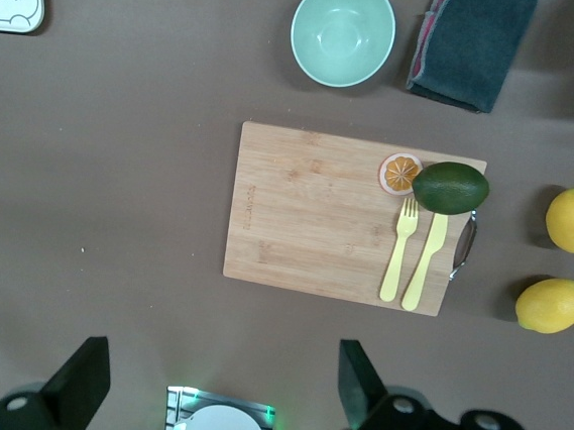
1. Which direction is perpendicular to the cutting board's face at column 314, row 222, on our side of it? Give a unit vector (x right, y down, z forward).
x=-0.06, y=0.30, z=-0.95
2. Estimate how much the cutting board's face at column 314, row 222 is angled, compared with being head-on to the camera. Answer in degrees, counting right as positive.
0
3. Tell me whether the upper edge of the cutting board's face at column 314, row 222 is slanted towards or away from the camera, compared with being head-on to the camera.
Towards
